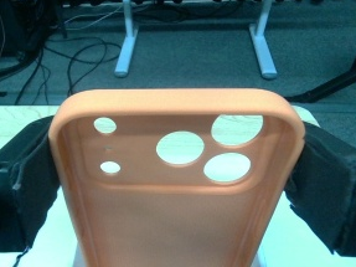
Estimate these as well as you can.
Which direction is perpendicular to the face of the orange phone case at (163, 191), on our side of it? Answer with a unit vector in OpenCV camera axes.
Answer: (0.07, 0.53, -0.85)
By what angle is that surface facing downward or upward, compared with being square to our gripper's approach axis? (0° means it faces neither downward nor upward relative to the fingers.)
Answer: 11° downward
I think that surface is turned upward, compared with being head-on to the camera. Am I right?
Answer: no
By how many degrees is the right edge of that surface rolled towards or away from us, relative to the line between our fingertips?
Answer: 3° towards us
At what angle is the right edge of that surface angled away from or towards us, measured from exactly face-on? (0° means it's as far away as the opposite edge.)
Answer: 1° away from us
